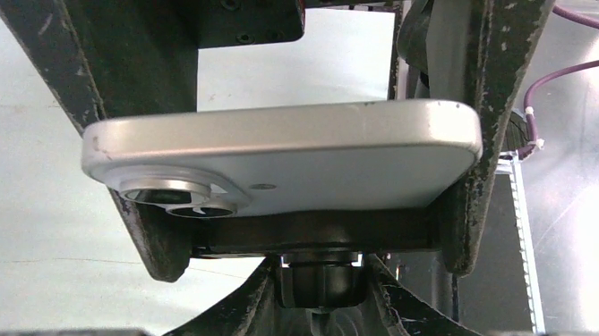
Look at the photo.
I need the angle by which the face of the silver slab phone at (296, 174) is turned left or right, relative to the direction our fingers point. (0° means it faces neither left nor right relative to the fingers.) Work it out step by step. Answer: Normal (right, down, forward): (0.02, 0.95, -0.32)
Fingers: (0.05, -0.69, 0.72)
Result: Right by 2°.
